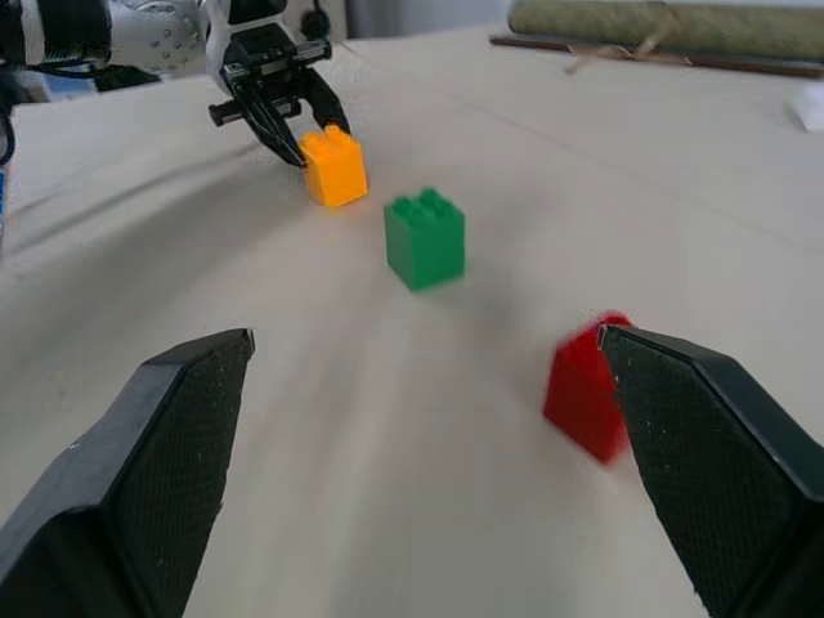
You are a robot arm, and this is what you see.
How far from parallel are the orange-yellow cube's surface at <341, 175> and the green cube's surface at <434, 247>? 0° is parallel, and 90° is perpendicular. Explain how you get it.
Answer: Normal (right, down, forward): (0.47, 0.63, -0.62)
Other normal: (0.48, 0.54, -0.69)
Result: 7°.
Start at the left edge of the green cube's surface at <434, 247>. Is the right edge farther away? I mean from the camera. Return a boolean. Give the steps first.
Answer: Normal (right, down, forward): (0.48, 0.54, -0.69)
Result: True
